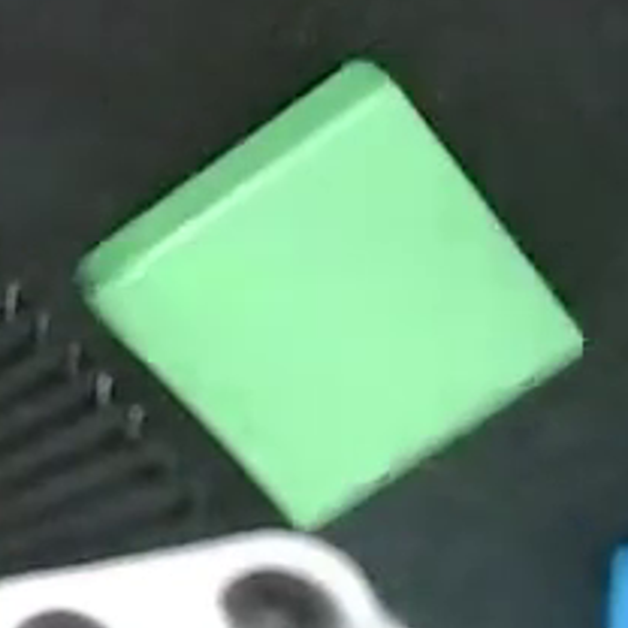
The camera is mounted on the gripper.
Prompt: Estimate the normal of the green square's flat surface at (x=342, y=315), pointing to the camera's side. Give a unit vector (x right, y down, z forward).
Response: x=0.30, y=0.42, z=-0.85

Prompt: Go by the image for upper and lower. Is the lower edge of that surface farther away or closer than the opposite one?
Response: farther away

